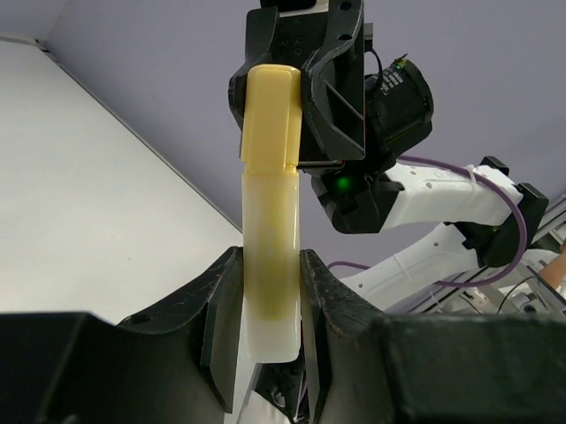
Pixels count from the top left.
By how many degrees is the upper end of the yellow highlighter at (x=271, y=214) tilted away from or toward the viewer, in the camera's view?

5 degrees toward the viewer

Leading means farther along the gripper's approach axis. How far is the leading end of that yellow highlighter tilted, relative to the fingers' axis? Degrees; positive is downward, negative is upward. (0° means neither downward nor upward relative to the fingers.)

-44

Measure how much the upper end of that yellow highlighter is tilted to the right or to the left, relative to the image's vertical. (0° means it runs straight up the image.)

0 degrees

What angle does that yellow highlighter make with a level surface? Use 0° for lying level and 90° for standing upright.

44 degrees

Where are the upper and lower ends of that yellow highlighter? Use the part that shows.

(x=272, y=64) and (x=270, y=362)

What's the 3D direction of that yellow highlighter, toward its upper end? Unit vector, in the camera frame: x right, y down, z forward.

[0.01, -1.00, -0.06]

